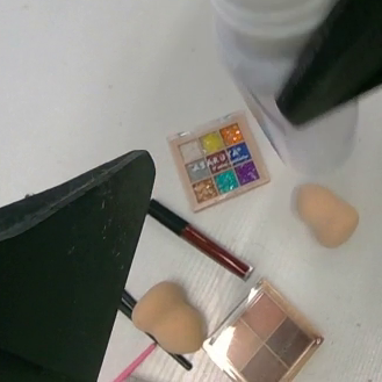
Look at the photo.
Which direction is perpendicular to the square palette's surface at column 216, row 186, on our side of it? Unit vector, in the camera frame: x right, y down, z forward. x=-0.18, y=-0.22, z=-0.96
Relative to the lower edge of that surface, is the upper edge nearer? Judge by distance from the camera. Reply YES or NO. NO
